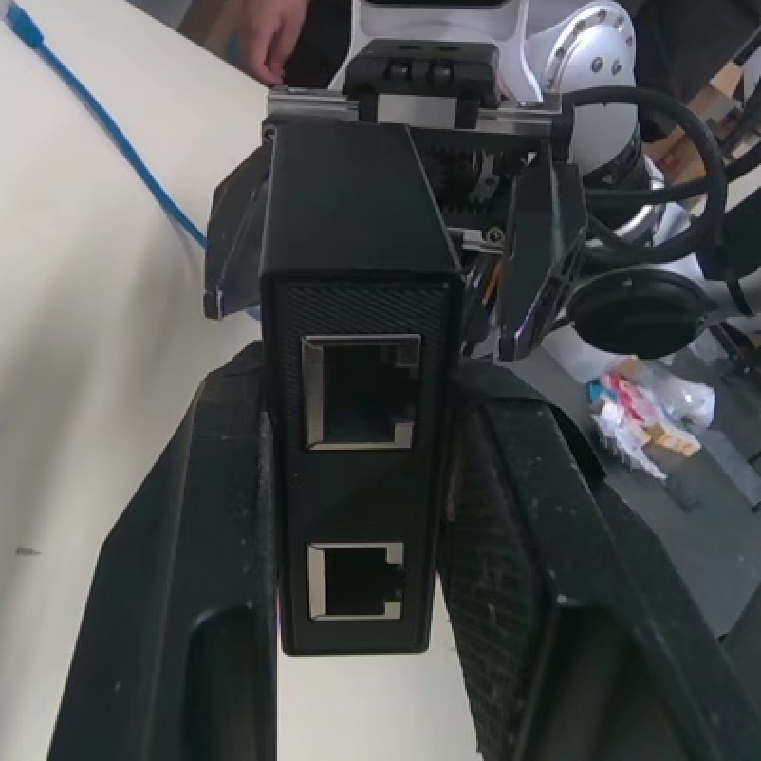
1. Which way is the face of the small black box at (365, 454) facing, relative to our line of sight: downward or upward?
Downward.
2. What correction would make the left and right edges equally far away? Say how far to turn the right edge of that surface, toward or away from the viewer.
Turn it toward the viewer by 2°.
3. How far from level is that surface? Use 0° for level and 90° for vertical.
81°.
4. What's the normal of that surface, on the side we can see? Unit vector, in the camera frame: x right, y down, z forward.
[0.05, 0.47, -0.88]
